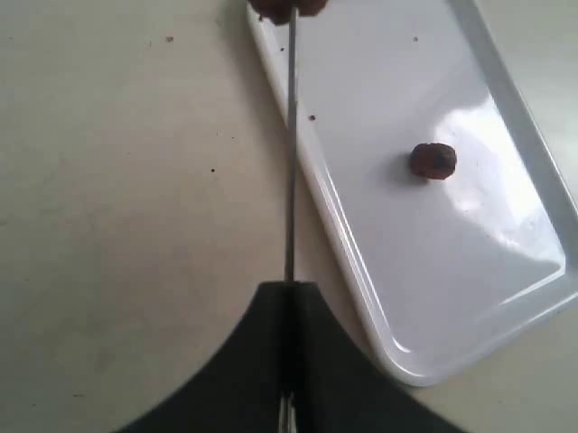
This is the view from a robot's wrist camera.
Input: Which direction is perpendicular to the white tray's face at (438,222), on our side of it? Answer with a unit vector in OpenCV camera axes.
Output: (0.35, -0.24, -0.90)
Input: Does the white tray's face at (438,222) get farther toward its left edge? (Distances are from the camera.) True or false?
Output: False.
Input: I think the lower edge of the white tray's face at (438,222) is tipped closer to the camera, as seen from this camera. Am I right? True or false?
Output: True.
